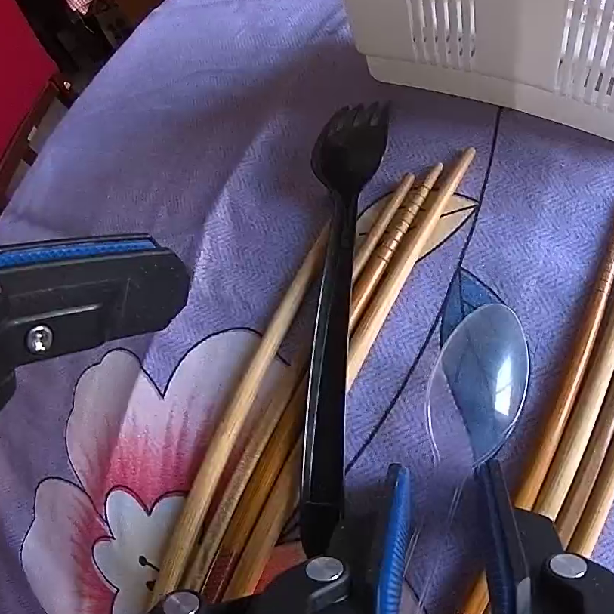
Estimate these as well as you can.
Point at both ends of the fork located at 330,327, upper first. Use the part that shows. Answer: 355,99 and 324,557
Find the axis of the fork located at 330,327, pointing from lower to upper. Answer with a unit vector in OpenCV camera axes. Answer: x=0.08, y=-0.93, z=0.37
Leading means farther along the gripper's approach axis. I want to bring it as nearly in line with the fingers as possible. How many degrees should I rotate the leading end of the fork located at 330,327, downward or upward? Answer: turn it 61 degrees down
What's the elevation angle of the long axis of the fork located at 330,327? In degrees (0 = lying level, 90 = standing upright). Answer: 0 degrees
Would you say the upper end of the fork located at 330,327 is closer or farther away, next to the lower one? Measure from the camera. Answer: farther away
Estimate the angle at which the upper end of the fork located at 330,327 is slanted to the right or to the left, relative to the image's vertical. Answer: 4 degrees right
